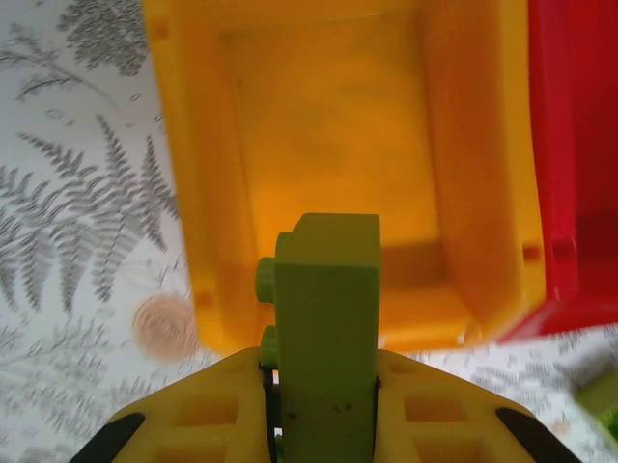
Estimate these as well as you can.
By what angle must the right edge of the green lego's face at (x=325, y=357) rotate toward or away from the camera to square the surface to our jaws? Turn it 6° away from the camera.
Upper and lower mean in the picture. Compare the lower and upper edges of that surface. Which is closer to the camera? Upper.
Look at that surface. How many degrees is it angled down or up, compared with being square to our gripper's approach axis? 9° up.
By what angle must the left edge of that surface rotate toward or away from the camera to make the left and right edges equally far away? Turn it 5° toward the camera.
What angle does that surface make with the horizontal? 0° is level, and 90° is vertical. 10°.
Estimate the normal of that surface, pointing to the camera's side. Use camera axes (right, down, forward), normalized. [-0.12, 0.29, -0.95]
